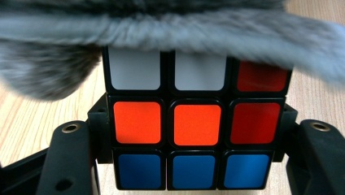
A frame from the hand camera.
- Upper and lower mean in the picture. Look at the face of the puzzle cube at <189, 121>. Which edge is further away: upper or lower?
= Lower
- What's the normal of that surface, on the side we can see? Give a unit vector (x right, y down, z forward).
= (0.00, 0.29, -0.96)
